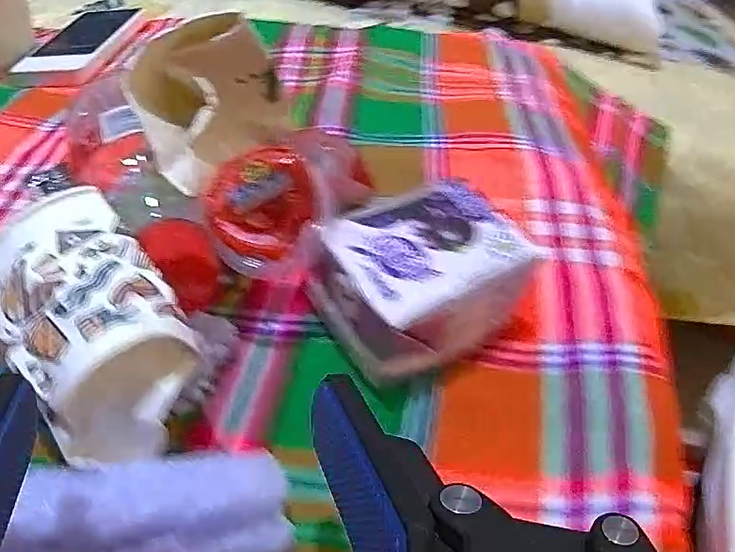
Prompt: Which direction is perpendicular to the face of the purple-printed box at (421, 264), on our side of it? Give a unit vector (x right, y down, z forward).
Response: x=0.16, y=-0.65, z=-0.75

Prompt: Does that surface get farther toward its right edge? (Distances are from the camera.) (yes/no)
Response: yes

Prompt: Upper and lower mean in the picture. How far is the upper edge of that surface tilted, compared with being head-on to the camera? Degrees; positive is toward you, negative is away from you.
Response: -43

